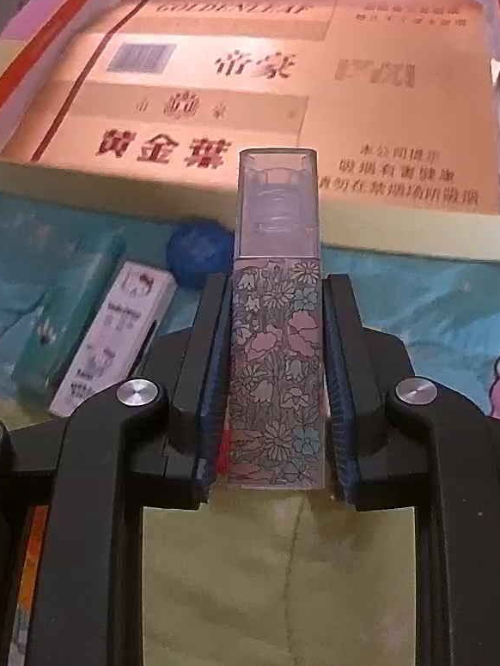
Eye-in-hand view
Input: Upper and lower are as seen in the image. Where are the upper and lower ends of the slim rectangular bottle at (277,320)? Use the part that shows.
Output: (278,147) and (275,490)
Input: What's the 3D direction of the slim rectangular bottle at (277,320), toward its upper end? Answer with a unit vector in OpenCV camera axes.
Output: x=0.03, y=-0.97, z=0.23
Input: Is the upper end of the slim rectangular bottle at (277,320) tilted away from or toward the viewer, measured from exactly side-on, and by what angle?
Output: 16° away from the viewer
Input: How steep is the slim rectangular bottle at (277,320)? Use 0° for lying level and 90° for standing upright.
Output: 10°
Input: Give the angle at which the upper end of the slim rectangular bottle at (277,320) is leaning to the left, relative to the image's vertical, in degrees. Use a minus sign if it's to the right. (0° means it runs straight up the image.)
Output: -1
